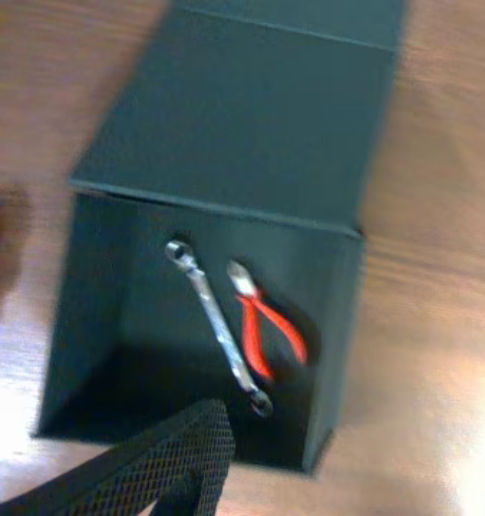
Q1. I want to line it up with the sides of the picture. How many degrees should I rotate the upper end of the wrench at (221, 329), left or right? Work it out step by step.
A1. Ends: upper (177, 238); lower (264, 418)
Result: turn it right by 26 deg

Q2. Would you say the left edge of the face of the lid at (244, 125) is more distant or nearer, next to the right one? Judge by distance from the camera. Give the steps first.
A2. Normal (right, down, forward): x=-0.26, y=-0.44, z=-0.86
Result: more distant

